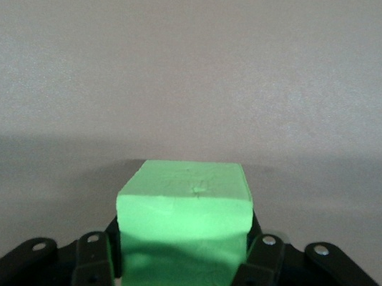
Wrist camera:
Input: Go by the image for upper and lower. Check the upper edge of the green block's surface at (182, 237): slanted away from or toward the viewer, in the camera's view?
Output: toward
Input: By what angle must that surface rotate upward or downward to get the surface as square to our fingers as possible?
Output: turn it up by 3 degrees
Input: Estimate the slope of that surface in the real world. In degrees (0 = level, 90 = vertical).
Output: 12 degrees
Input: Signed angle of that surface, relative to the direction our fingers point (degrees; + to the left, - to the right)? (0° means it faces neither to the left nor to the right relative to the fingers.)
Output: 1
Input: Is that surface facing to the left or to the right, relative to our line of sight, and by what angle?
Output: left by 6 degrees
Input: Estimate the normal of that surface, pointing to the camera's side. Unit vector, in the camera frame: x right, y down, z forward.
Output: (-0.07, 0.24, -0.97)
